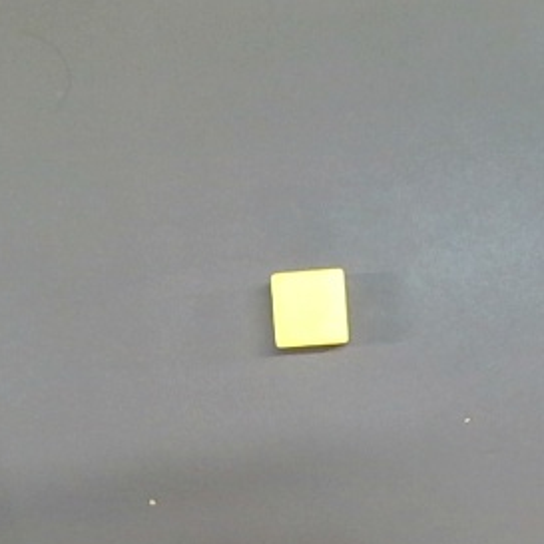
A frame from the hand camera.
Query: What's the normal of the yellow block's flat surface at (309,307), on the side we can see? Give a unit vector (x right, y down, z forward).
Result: [-0.12, -0.06, -0.99]
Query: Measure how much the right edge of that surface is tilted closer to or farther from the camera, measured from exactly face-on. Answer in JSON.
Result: {"direction": "closer", "degrees": 4}
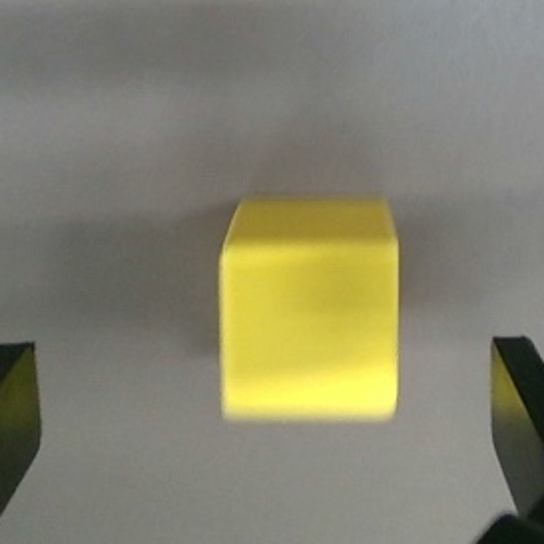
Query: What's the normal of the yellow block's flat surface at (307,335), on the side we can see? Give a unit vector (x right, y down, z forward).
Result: [-0.07, 0.33, -0.94]
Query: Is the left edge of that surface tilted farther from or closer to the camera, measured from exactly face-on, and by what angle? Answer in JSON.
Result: {"direction": "farther", "degrees": 1}
